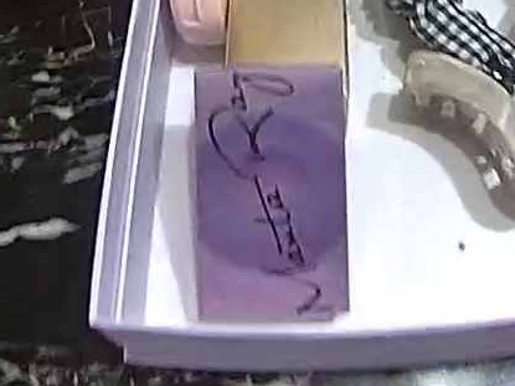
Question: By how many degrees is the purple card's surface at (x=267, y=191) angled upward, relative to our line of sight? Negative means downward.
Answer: -7

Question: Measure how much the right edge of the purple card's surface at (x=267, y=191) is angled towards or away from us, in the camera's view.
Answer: 7 degrees towards us

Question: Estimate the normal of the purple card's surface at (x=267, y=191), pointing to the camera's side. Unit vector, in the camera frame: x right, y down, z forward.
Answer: (-0.13, 0.12, -0.98)

